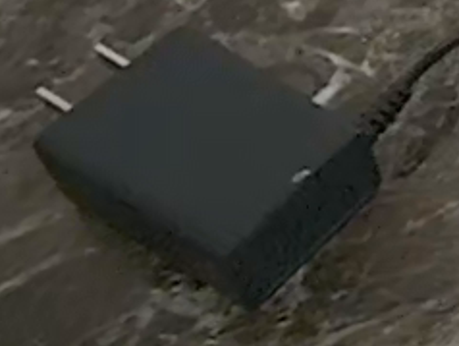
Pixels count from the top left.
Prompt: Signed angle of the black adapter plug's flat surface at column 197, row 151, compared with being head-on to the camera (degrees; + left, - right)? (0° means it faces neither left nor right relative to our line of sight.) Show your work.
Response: Normal (right, down, forward): (-0.25, -0.49, -0.83)
Result: 18

